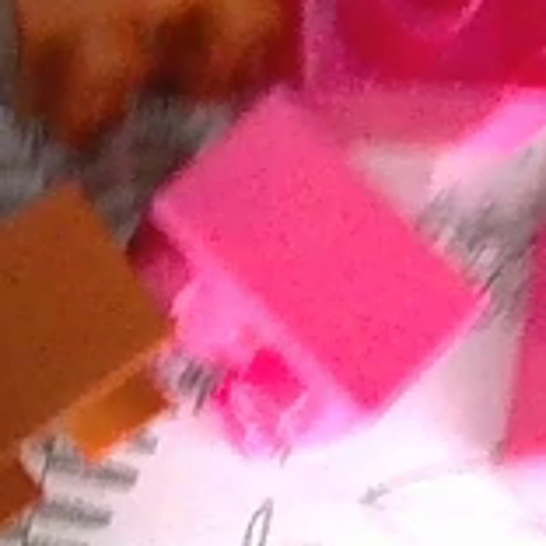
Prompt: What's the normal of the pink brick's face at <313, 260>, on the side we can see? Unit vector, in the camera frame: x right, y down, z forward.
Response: x=0.21, y=-0.20, z=-0.96

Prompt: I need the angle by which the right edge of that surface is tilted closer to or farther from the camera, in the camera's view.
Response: 14 degrees farther

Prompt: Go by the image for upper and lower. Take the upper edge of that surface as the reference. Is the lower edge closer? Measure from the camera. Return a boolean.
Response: true

